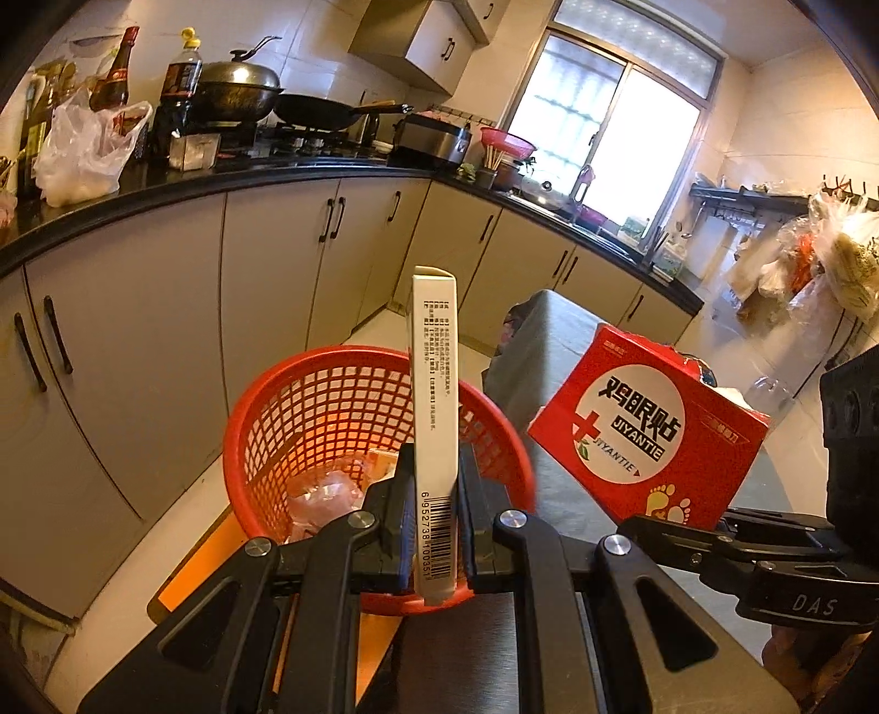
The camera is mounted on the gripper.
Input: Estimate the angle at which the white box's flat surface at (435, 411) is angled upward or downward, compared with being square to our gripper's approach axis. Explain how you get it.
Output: Normal (right, down, forward): (0.19, -0.06, -0.98)
Fingers: (-0.02, -0.24, 0.97)
Result: upward by 17°
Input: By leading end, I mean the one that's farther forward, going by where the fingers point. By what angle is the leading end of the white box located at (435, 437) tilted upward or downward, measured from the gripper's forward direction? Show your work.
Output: Ends: upper (434, 266); lower (437, 606)
Axis, lower to upper (right, down, forward): (-0.01, -1.00, 0.04)
Fingers: (-0.02, -0.24, 0.97)
Result: upward by 74°
